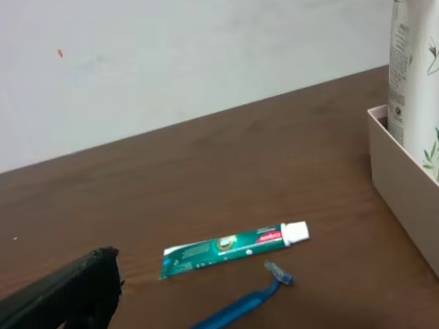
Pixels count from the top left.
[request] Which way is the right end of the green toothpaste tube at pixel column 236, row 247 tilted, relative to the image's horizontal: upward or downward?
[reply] Upward.
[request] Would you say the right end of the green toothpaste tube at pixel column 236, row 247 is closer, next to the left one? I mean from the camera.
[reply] Yes.
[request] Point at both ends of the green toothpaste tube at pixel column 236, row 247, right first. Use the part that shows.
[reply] column 307, row 229 and column 159, row 265
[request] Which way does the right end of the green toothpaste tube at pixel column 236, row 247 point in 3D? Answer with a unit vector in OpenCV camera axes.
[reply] x=0.95, y=-0.24, z=-0.21
